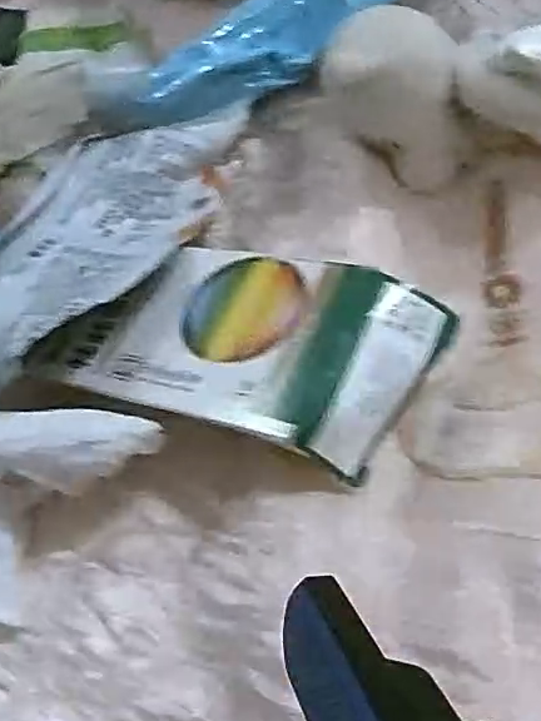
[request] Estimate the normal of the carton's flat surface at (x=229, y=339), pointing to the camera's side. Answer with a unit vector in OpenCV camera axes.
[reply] [-0.31, -0.57, -0.76]
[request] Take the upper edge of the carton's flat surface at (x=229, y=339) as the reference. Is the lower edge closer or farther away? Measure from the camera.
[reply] Closer.
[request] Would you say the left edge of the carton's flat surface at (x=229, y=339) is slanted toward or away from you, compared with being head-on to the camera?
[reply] Away from me.
